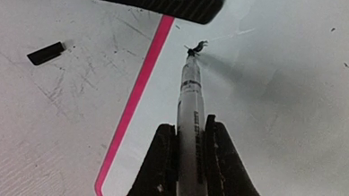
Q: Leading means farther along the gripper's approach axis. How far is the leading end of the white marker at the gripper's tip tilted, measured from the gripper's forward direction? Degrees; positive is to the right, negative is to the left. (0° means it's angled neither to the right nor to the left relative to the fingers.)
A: 1
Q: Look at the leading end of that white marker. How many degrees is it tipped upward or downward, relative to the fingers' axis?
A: 13 degrees downward
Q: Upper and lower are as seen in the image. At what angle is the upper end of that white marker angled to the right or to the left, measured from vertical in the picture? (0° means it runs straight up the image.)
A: 0 degrees
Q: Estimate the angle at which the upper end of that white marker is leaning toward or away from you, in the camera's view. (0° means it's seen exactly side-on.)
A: 56 degrees away from me
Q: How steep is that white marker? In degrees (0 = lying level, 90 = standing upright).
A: 35 degrees
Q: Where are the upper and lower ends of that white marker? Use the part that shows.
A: column 191, row 42 and column 190, row 195
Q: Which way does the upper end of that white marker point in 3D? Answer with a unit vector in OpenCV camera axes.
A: x=0.05, y=-0.57, z=0.82
